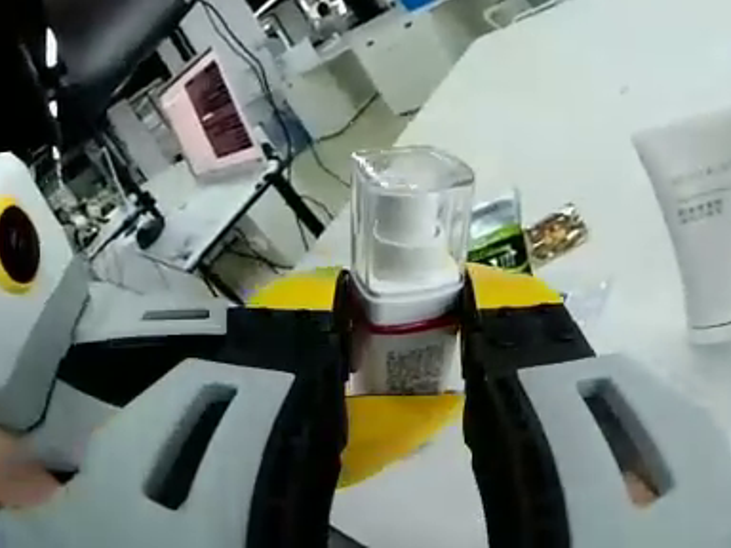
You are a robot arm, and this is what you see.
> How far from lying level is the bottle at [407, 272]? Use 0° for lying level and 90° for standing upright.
55 deg
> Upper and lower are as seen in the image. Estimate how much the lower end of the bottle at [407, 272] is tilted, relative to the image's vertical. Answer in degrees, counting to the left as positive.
1
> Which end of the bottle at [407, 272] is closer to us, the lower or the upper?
the upper end
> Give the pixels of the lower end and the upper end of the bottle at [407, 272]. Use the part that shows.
[404, 395] and [410, 147]
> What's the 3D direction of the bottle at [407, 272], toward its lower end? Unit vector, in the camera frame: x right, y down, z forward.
(0.01, 0.89, 0.46)
